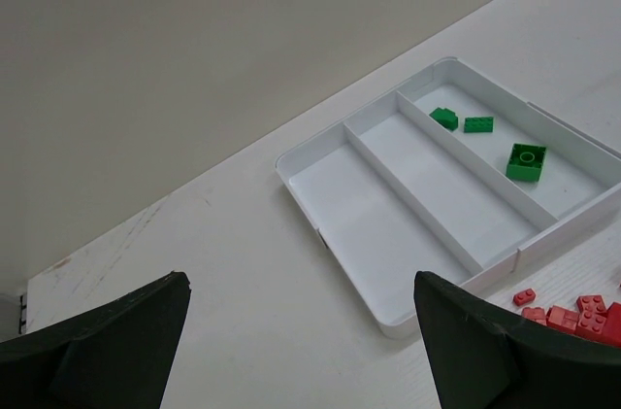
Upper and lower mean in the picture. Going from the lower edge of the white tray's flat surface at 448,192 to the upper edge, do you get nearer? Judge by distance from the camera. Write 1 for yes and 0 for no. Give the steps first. Normal (right, down, forward): x=-0.31, y=-0.59, z=-0.75
Result: 0
